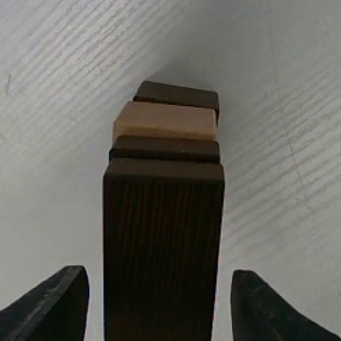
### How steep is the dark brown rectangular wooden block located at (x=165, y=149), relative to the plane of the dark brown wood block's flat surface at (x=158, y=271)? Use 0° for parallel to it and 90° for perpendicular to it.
1°

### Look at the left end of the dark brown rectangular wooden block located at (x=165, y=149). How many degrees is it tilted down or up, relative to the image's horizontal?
3° up

